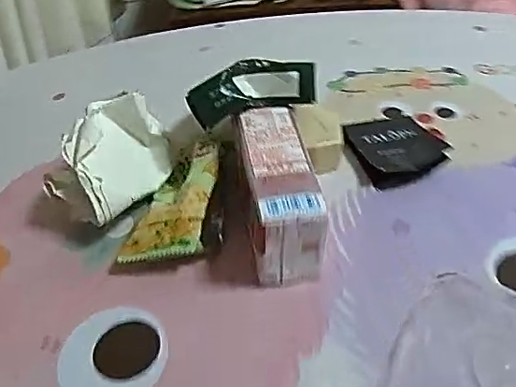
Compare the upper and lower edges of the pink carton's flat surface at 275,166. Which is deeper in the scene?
upper

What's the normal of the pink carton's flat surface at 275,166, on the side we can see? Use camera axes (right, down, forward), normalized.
(-0.03, -0.76, -0.65)

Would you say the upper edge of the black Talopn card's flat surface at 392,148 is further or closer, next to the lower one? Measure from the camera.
further

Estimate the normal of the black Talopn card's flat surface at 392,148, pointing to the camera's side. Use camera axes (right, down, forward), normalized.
(-0.10, -0.80, -0.60)

